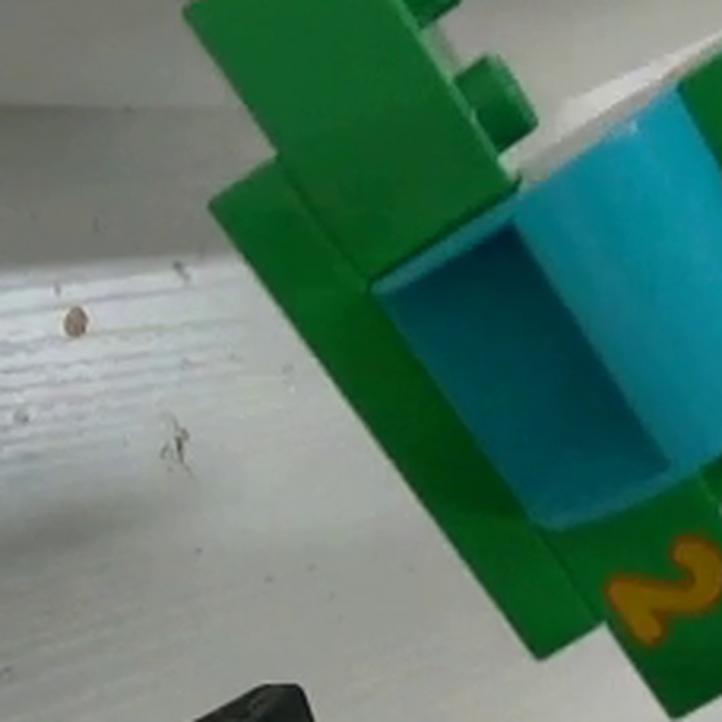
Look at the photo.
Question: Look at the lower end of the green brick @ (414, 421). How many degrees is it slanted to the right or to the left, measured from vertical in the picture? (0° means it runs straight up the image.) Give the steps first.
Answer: Ends: lower (573, 642); upper (242, 180)
Result: Right by 36°

